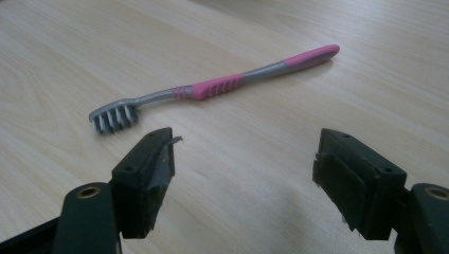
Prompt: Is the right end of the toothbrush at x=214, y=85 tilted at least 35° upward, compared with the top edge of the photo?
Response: no

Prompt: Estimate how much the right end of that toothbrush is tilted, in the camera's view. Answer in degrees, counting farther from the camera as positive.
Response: 7

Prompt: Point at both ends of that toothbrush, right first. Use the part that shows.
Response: x=340, y=52 and x=88, y=118

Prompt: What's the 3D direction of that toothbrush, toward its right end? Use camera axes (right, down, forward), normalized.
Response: [0.96, -0.27, 0.09]

